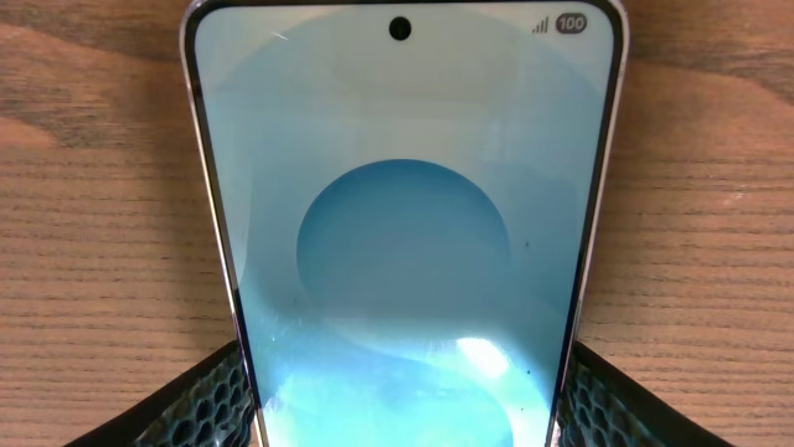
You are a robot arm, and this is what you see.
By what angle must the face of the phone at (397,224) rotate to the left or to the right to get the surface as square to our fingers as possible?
turn it 1° to the right

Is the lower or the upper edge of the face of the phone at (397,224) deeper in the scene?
the lower edge

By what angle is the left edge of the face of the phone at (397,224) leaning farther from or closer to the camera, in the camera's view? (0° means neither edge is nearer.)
2° farther from the camera

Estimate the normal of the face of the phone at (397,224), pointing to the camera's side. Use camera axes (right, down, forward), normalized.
(-0.03, 0.38, -0.93)

